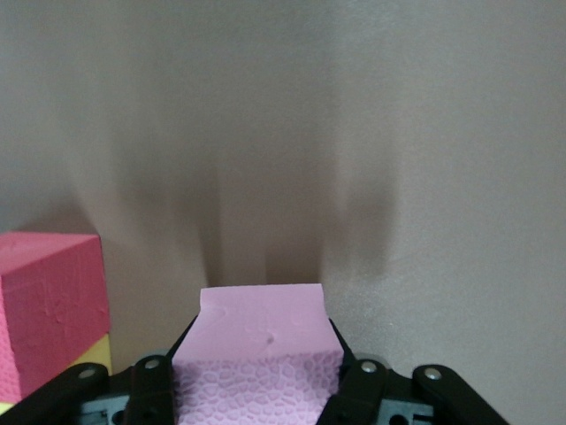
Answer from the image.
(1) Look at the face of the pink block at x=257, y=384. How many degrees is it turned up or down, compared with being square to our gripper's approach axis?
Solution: 1° down
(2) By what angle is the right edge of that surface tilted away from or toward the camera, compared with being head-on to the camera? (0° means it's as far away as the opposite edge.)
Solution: 2° away
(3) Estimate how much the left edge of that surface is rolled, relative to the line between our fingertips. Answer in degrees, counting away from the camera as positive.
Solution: -6
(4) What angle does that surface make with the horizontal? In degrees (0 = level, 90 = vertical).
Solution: 14°
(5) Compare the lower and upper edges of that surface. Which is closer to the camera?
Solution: upper
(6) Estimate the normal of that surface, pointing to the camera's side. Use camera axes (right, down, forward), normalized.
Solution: (0.09, 0.09, -0.99)
